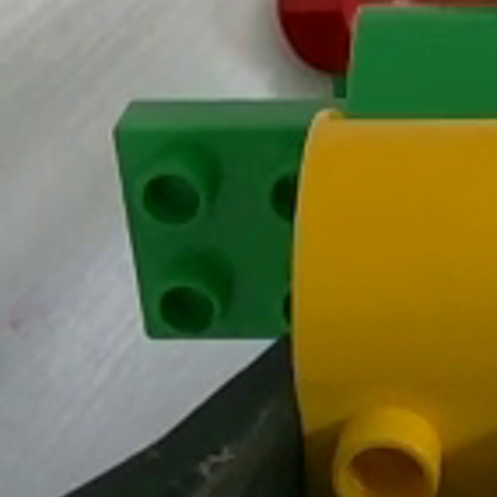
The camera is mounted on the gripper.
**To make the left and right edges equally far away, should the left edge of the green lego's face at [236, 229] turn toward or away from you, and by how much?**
Turn it 8° toward me

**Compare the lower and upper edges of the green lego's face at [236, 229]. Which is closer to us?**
Upper

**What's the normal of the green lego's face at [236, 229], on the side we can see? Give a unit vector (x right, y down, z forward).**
x=-0.12, y=0.39, z=-0.92

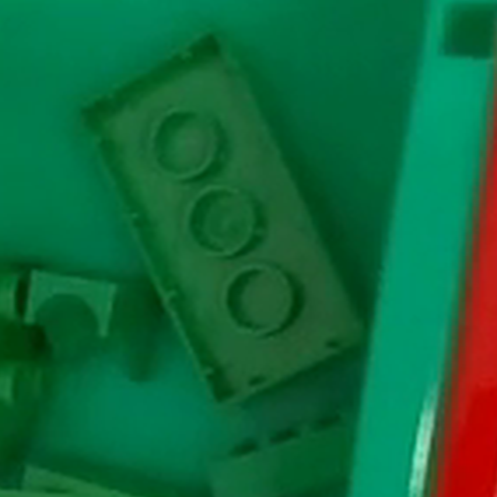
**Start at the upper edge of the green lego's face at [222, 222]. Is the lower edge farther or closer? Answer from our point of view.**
Closer

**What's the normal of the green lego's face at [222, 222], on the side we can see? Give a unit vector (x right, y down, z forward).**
x=-0.22, y=-0.13, z=-0.97

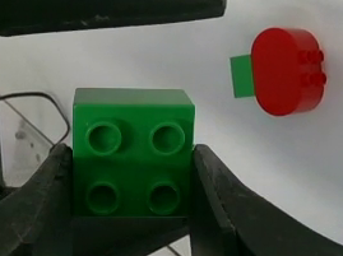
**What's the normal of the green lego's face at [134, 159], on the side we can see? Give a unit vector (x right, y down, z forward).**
x=0.13, y=0.13, z=-0.98

